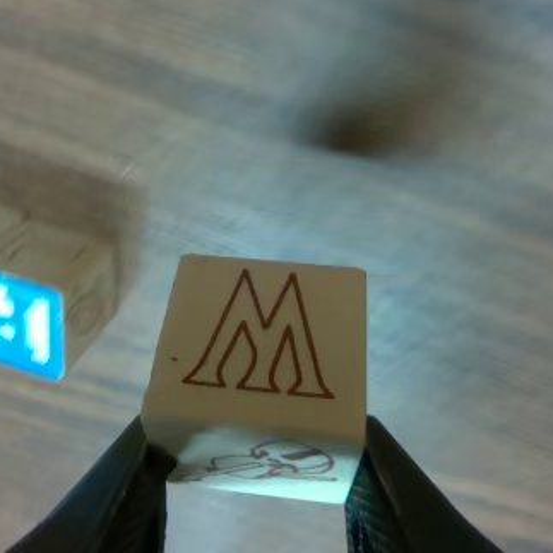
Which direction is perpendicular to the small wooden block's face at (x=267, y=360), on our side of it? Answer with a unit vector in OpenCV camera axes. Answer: x=-0.02, y=-0.61, z=-0.80
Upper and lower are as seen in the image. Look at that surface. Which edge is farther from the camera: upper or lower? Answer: Upper.
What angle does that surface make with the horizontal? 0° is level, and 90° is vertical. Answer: 68°.
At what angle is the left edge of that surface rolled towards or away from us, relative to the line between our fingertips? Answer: 3° away.
